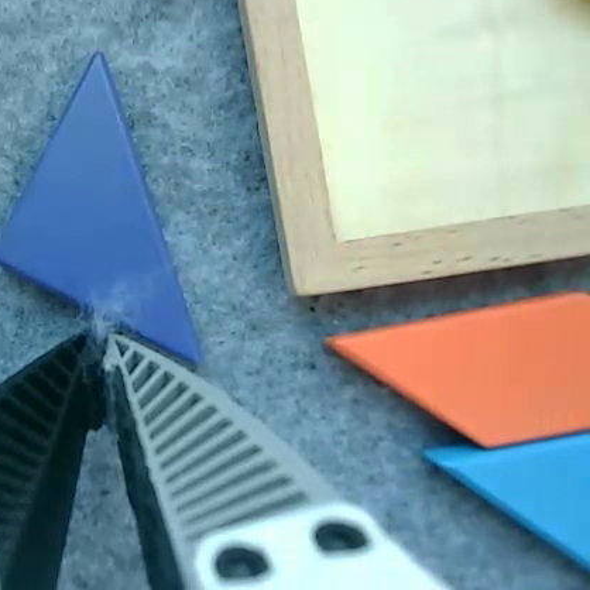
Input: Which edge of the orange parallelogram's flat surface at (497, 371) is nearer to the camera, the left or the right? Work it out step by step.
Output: Normal (right, down, forward): [0.13, -0.01, -0.99]
Result: the left edge
